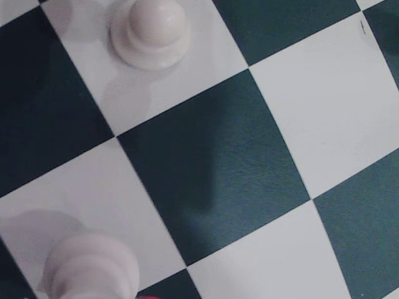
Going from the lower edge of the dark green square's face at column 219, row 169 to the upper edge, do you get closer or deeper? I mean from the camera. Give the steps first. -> Normal (right, down, forward): (0.14, 0.11, -0.98)
Result: Closer.
